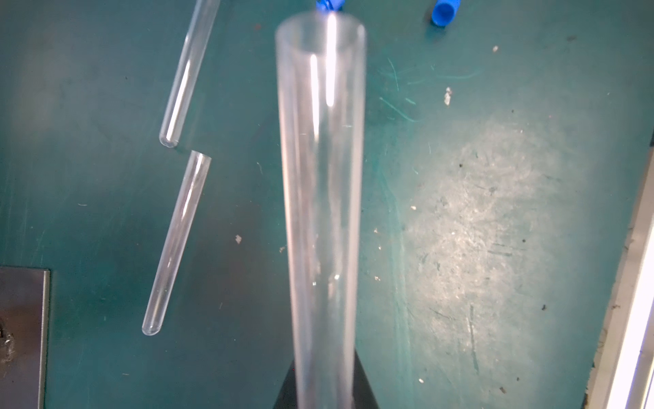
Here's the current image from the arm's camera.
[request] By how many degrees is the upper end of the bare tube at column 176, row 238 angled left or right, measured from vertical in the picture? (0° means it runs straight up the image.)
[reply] 16° right.
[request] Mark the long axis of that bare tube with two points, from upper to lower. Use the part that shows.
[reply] column 200, row 153 and column 149, row 335
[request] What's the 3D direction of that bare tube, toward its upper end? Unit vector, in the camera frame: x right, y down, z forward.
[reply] x=0.30, y=-0.95, z=0.05
